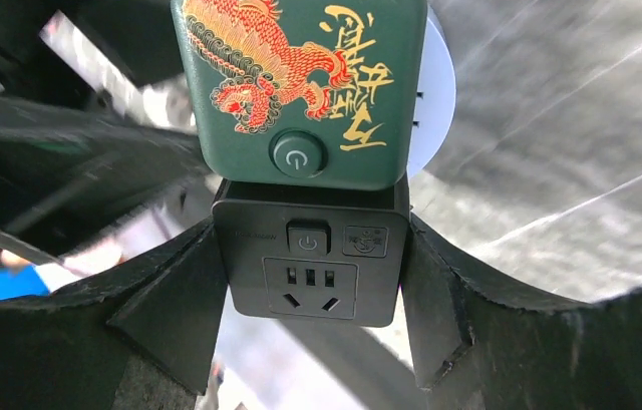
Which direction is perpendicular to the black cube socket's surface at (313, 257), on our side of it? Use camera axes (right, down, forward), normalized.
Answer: x=-0.11, y=0.60, z=-0.79
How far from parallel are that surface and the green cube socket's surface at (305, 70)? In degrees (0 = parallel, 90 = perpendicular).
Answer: 3°
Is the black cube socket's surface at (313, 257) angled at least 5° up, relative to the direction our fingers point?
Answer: Yes
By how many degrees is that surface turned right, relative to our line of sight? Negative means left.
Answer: -10
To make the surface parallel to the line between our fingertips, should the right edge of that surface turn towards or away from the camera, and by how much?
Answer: Turn it 5° away from the camera
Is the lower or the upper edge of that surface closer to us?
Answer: The upper edge
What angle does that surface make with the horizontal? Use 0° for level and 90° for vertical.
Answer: 35°
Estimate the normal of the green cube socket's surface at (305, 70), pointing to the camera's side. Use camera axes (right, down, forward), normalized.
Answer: x=-0.14, y=0.62, z=-0.77
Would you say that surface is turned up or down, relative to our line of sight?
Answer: Down
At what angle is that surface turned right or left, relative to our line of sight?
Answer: 11° left
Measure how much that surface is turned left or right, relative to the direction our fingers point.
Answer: 7° left
